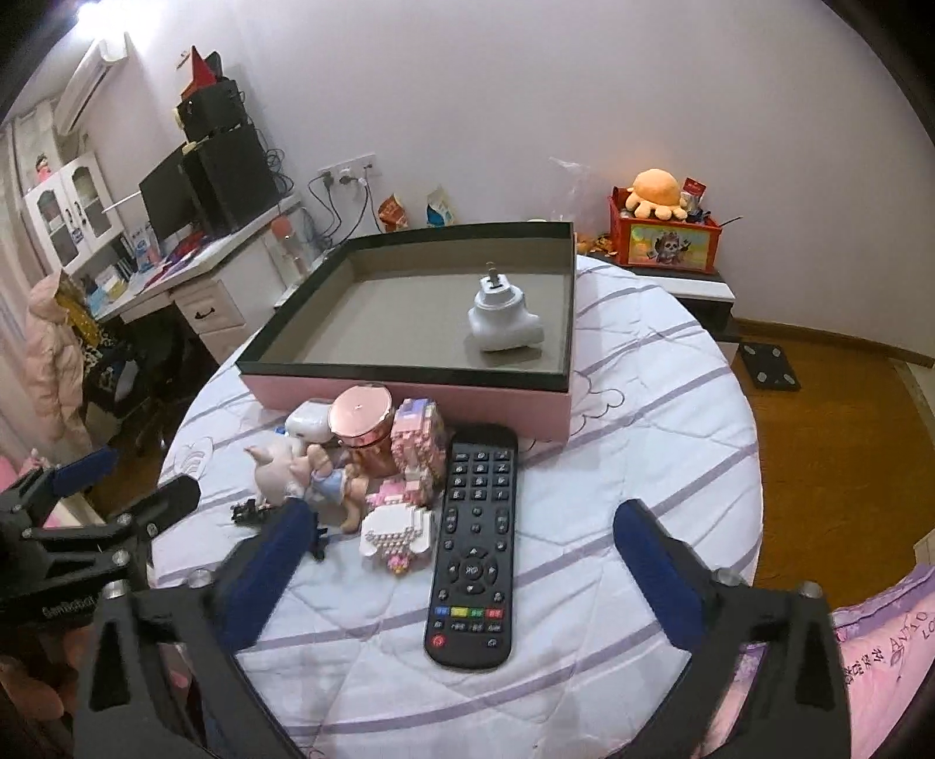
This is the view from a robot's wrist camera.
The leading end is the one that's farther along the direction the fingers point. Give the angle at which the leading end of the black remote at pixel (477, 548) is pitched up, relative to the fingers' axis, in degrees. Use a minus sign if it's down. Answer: 36
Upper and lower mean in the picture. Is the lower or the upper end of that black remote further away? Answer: the upper end
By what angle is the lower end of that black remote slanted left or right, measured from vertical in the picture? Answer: 7° left
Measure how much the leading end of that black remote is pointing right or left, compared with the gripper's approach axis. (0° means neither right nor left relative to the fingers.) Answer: 10° right
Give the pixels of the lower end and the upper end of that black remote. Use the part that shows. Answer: (460, 668) and (491, 424)
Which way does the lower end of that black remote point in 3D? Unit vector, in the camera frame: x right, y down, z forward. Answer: [-0.12, 0.73, -0.67]
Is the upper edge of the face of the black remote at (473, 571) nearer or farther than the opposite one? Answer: farther
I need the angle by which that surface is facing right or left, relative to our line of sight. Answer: 11° left
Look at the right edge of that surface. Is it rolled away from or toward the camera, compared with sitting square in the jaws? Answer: toward the camera
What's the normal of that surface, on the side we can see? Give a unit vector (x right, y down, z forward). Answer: [-0.20, -0.69, -0.70]
